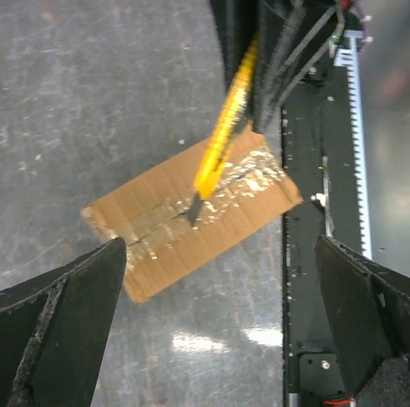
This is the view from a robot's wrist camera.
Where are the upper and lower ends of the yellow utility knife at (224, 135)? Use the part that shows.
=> (260, 36) and (191, 225)
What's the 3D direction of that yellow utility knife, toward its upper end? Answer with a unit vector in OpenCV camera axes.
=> [0.34, -0.93, -0.15]
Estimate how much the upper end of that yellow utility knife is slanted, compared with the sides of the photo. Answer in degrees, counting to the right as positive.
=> 20
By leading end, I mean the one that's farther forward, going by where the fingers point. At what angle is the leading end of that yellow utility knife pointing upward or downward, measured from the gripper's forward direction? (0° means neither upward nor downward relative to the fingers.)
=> up by 48°
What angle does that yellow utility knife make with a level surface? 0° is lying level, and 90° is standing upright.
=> 20°
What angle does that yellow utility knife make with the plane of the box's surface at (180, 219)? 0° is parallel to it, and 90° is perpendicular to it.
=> 19°
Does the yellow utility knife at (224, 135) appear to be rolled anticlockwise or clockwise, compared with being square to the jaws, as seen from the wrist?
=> clockwise
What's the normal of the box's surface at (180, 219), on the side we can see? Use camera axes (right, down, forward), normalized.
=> [0.07, -0.18, -0.98]
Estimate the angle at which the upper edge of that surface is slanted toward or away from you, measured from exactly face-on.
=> away by 7°
